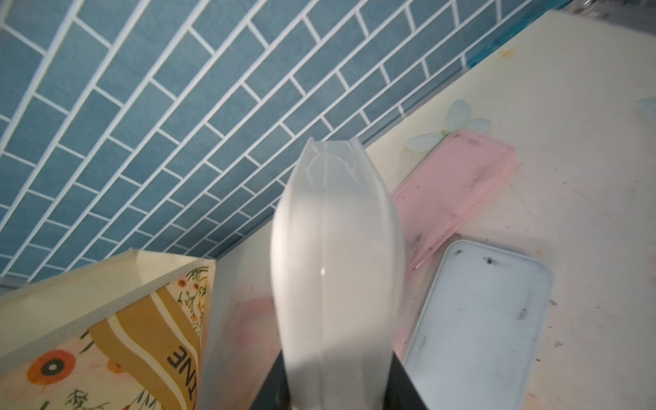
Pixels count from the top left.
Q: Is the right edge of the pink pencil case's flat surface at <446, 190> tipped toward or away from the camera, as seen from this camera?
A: Toward
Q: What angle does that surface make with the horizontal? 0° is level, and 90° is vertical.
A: 2°
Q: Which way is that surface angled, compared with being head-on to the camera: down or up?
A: Up
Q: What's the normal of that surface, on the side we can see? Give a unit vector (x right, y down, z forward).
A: (-0.55, -0.47, -0.69)
